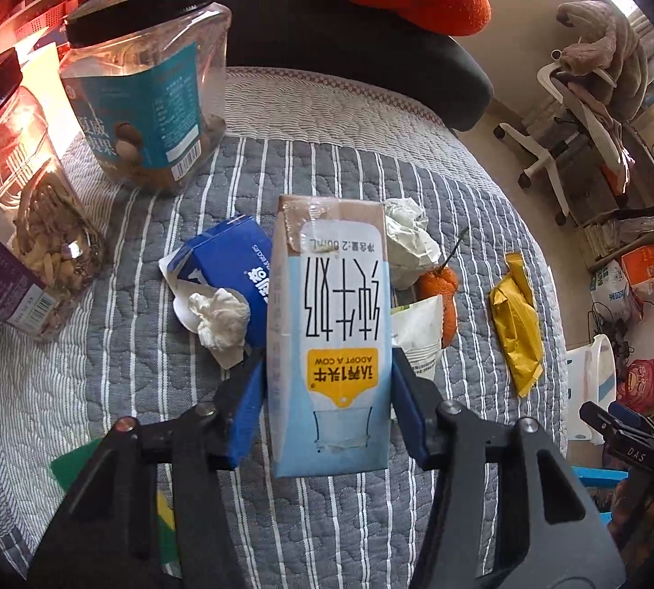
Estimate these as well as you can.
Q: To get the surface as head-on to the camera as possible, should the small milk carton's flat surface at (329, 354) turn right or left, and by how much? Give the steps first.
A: Normal (right, down, forward): x=0.17, y=-0.13, z=-0.98
Result: Turn it 10 deg left.
